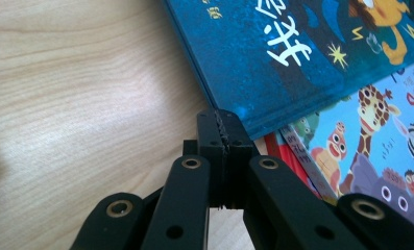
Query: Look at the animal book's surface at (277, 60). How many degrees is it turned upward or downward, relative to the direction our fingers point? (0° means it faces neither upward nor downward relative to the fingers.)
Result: Up by 33°
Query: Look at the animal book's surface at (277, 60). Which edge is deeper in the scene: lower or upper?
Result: Upper
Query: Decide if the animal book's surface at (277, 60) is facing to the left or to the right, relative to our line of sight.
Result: Right
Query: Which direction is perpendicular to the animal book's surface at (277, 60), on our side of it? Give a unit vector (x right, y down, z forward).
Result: x=0.31, y=-0.26, z=-0.92
